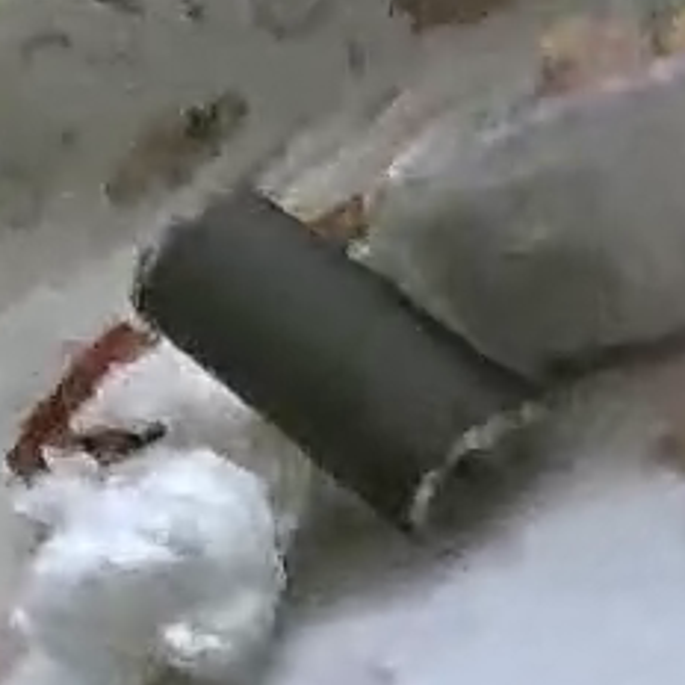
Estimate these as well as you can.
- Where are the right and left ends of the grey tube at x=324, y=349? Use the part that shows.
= x=472, y=474 and x=174, y=228
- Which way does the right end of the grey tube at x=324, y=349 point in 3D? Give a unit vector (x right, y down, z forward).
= (0.59, 0.53, -0.60)
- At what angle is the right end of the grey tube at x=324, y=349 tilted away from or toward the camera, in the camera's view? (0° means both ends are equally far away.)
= 38 degrees toward
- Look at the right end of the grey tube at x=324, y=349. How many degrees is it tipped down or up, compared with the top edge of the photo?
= 39 degrees down
